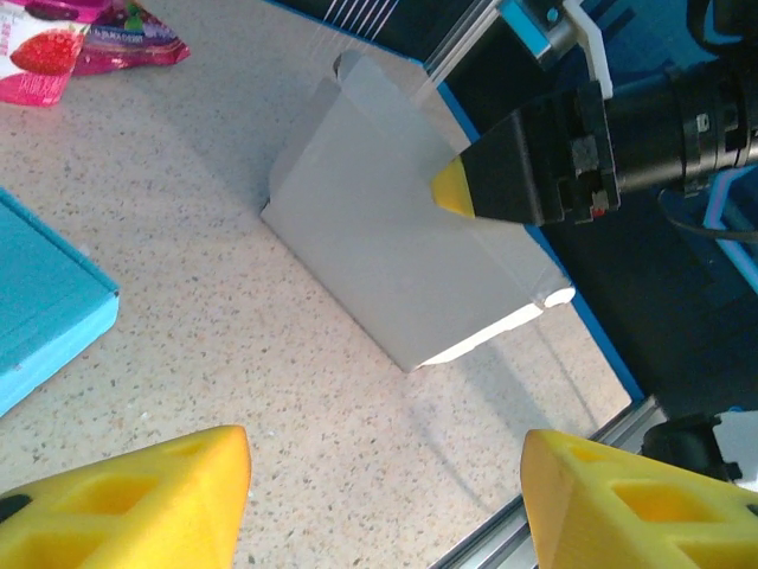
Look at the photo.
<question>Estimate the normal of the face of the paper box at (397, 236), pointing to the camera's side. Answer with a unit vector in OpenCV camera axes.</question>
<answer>(-0.53, 0.51, -0.68)</answer>
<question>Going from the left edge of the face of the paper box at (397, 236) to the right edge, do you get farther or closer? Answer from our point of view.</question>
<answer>Closer</answer>
